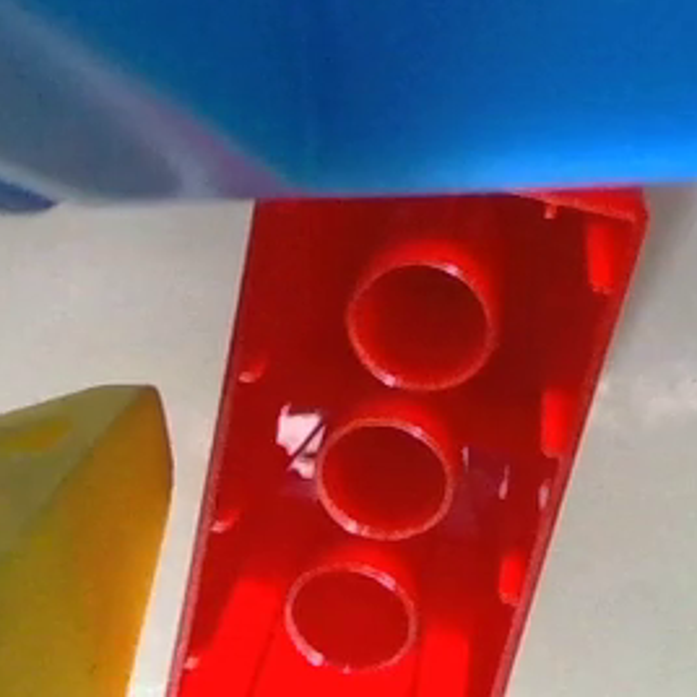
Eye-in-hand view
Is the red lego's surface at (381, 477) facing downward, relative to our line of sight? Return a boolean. true
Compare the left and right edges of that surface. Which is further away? left
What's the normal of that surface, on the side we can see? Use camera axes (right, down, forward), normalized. [-0.17, 0.46, -0.87]
